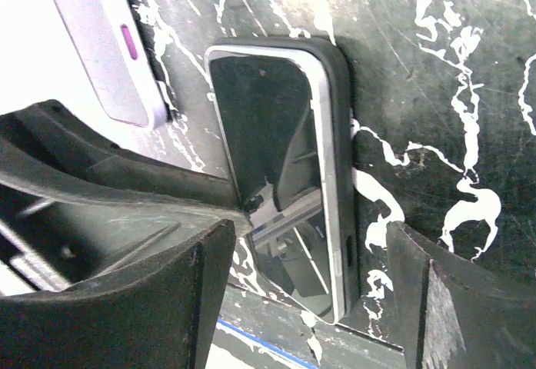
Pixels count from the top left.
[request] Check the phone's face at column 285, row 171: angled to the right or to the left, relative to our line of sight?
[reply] left
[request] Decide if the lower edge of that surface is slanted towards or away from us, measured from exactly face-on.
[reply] away
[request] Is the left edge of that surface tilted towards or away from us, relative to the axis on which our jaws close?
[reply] away
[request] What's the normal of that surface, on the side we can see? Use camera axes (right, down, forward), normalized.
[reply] [-0.71, 0.44, -0.55]
